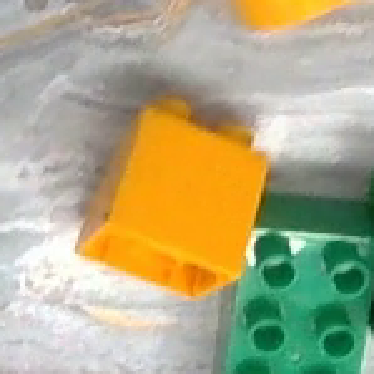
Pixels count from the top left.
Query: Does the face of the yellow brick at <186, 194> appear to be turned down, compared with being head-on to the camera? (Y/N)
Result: N
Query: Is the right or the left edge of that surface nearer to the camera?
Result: The left edge
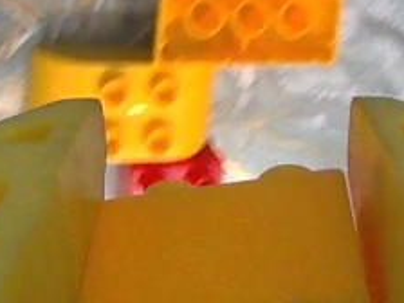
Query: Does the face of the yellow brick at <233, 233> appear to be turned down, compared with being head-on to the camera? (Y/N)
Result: N
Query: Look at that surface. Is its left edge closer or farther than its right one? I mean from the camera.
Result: Farther
